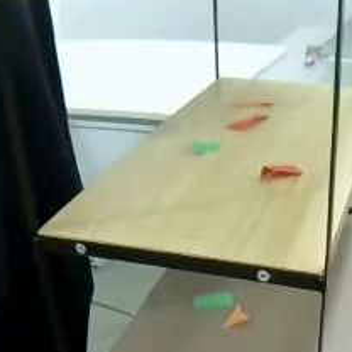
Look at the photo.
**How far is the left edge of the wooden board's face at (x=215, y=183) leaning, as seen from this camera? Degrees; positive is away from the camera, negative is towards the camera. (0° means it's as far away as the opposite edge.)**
4

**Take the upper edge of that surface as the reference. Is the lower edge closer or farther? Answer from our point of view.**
Closer.

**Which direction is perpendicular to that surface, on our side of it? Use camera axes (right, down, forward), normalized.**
[-0.07, -0.91, -0.41]

